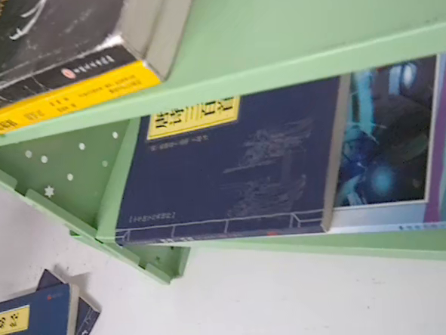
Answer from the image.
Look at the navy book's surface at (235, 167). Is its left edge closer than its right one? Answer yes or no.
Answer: No.
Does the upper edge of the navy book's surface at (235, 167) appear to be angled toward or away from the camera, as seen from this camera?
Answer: Away from the camera.
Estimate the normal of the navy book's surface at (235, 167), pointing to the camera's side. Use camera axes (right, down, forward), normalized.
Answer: x=-0.57, y=-0.46, z=-0.68
